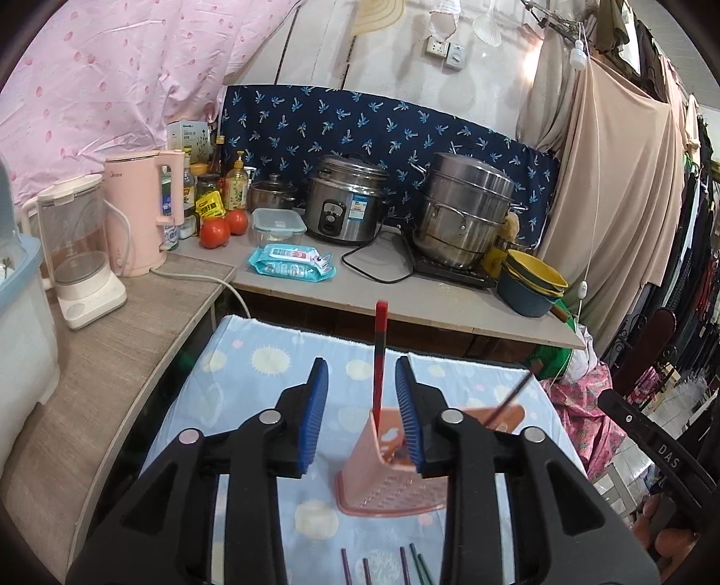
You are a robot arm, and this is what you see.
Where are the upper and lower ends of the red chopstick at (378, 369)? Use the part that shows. (382, 301) and (374, 437)
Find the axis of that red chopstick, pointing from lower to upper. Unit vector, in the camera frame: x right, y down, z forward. x=0.01, y=-0.93, z=-0.37
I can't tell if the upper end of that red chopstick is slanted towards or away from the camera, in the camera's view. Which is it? towards
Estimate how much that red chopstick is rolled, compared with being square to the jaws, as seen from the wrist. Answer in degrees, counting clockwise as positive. 0
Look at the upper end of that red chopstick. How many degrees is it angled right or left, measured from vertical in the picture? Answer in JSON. {"direction": "right", "degrees": 3}
